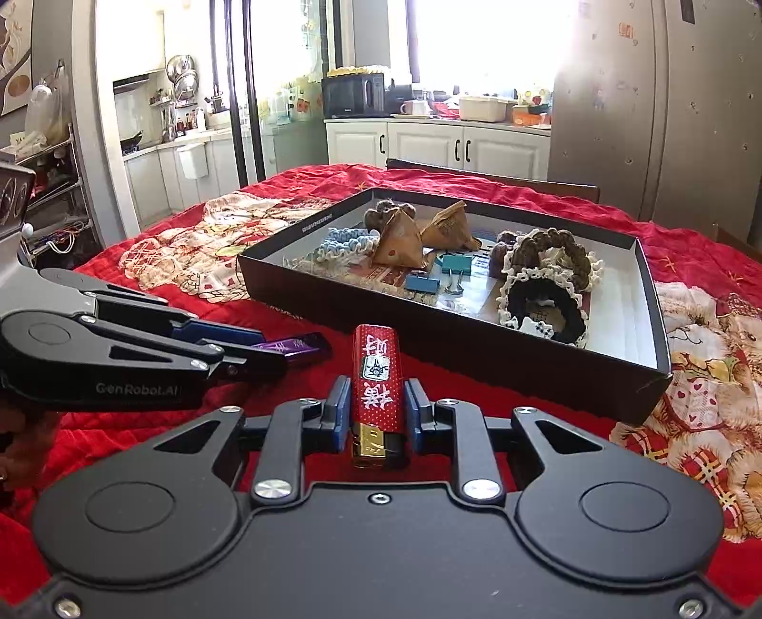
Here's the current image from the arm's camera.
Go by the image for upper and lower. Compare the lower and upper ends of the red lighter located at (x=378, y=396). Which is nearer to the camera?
lower
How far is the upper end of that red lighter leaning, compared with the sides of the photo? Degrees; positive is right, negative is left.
-3
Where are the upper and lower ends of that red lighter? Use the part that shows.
(x=375, y=324) and (x=382, y=467)
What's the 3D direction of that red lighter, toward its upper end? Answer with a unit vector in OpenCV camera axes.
[-0.04, -0.57, 0.82]
